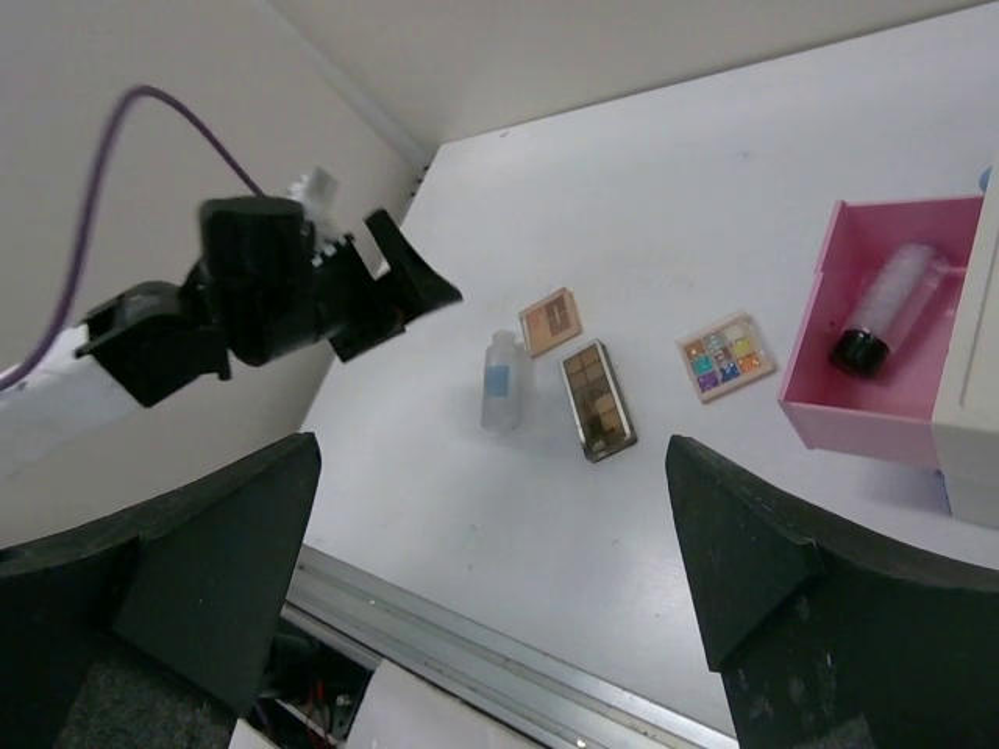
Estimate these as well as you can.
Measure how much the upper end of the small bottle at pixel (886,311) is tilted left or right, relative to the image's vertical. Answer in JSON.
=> {"direction": "right", "degrees": 34}
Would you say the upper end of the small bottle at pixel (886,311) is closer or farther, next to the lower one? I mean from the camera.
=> farther
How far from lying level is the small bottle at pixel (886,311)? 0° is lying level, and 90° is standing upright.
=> 4 deg
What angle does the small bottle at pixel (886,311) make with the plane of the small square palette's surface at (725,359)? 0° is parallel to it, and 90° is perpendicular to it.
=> 3 deg
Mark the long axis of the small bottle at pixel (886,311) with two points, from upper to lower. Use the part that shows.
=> (930,246) and (846,371)
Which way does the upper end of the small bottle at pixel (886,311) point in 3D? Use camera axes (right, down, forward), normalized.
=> x=0.61, y=-0.79, z=0.10
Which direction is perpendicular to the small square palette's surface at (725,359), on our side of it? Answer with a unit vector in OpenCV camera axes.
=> x=-0.57, y=-0.46, z=-0.68
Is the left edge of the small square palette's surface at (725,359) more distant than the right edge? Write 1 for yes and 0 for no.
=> 1
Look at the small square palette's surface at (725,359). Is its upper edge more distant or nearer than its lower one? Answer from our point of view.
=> more distant
